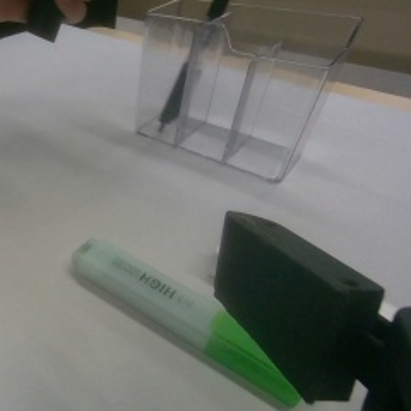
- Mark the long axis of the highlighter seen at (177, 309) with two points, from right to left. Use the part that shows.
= (304, 391) and (78, 246)
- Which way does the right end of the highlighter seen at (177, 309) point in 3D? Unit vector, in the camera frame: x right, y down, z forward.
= (0.87, 0.43, -0.23)
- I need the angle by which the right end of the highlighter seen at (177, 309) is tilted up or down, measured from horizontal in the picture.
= down by 33 deg
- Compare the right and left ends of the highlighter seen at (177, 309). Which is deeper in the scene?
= the left end
